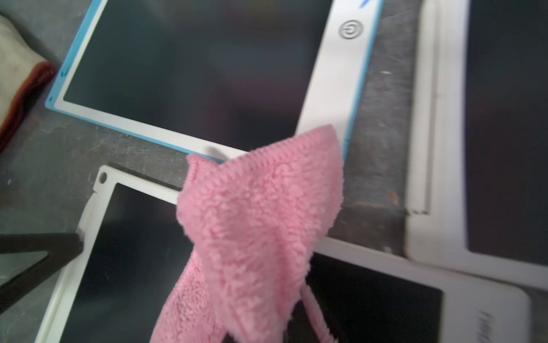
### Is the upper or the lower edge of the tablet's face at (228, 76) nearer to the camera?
lower

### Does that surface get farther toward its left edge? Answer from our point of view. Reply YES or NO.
YES

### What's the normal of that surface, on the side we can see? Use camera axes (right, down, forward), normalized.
(-0.26, -0.19, -0.95)

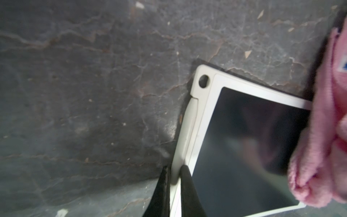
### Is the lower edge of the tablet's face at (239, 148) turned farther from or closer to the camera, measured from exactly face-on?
farther

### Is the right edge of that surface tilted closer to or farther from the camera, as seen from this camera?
farther

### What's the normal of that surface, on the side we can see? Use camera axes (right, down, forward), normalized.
(0.25, 0.30, -0.92)

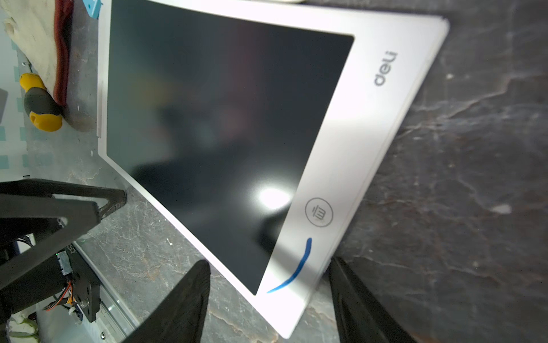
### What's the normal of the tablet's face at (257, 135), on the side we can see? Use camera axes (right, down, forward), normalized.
(-0.48, 0.14, -0.86)

